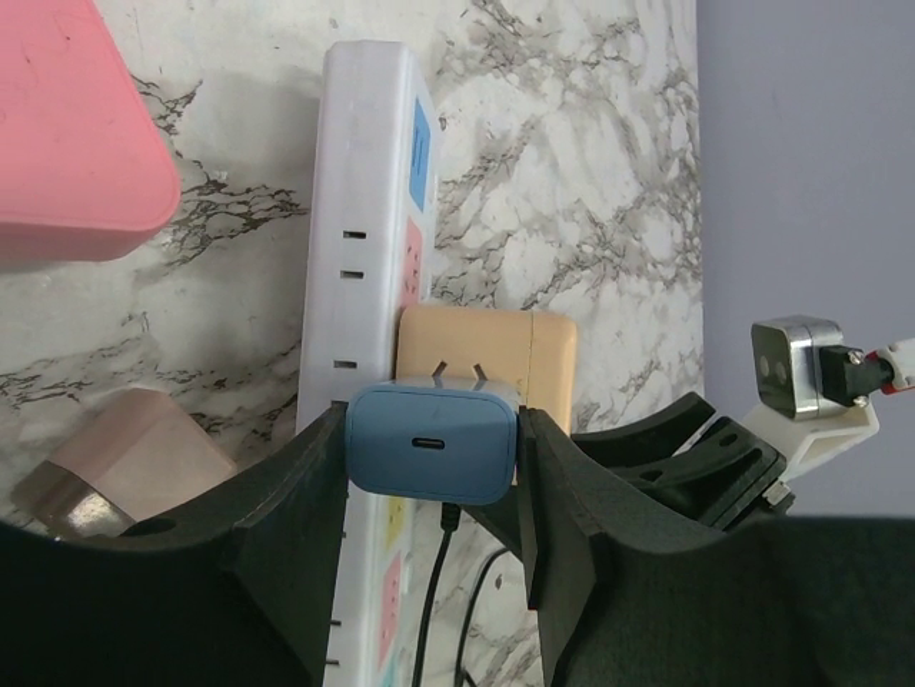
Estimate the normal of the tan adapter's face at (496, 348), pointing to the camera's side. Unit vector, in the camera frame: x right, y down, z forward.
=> (-0.08, 0.02, -1.00)
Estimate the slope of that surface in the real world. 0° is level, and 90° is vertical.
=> 56 deg.
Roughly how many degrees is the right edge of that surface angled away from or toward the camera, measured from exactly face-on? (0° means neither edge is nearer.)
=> Toward by 1 deg.
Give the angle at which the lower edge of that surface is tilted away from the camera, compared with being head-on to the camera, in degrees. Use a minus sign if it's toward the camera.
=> 2
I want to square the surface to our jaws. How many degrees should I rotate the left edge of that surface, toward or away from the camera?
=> Turn it toward the camera by 4 deg.
